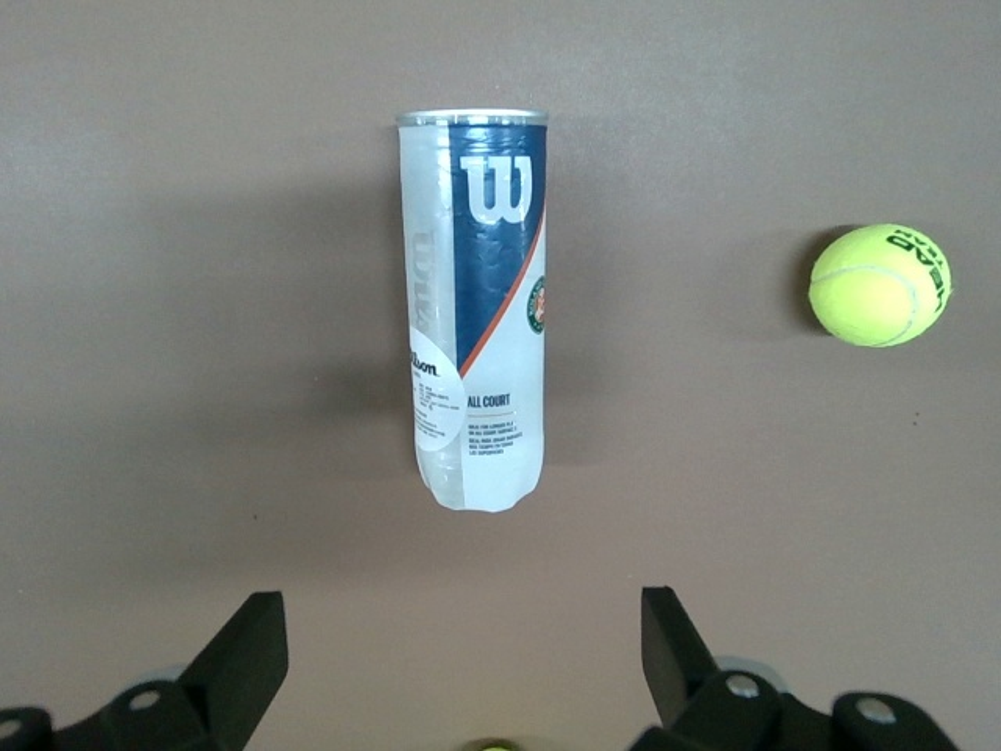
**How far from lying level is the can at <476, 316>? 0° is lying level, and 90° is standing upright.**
0°

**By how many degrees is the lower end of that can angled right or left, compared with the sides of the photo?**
right by 1°

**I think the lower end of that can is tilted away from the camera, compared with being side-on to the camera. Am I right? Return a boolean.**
true

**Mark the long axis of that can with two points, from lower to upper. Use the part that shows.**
<480, 511> and <472, 109>

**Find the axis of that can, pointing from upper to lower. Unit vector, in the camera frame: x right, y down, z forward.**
x=0.00, y=0.94, z=0.34

